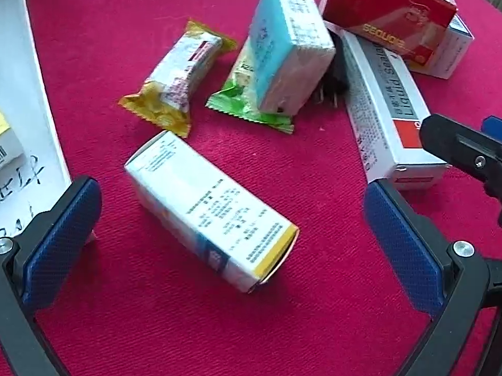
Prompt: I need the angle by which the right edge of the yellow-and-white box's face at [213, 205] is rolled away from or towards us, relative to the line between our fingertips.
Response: 4 degrees away

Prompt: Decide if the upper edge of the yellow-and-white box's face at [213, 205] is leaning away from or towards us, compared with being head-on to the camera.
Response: away

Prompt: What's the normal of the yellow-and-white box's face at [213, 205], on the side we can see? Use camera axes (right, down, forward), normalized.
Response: [0.14, -0.42, -0.89]

